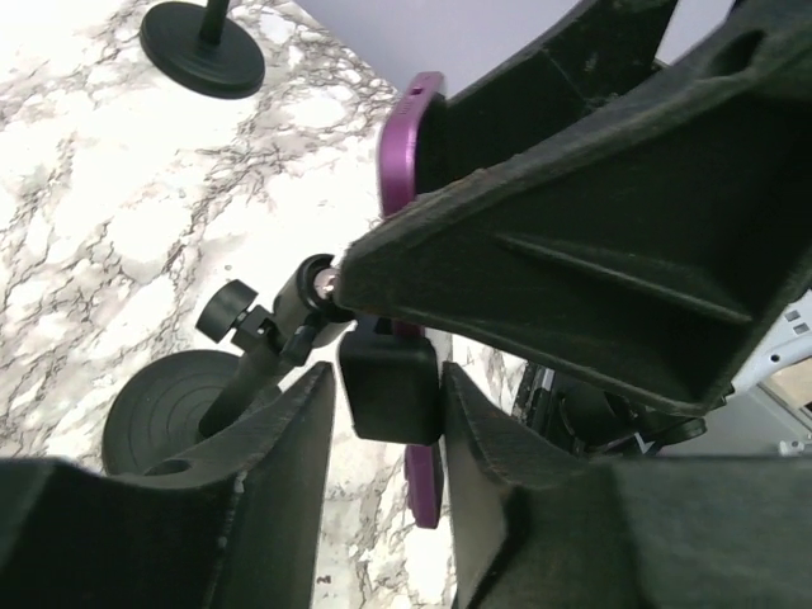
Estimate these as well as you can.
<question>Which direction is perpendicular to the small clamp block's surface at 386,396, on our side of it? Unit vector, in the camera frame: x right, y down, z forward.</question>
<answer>x=-0.15, y=0.54, z=-0.83</answer>
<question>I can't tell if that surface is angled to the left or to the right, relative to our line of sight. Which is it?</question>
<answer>Left</answer>
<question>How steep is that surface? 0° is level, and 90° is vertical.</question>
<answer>74°</answer>
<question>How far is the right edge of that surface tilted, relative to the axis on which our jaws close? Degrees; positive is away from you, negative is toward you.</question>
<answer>-8</answer>
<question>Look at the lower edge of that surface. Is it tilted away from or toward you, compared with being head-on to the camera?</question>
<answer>Away</answer>
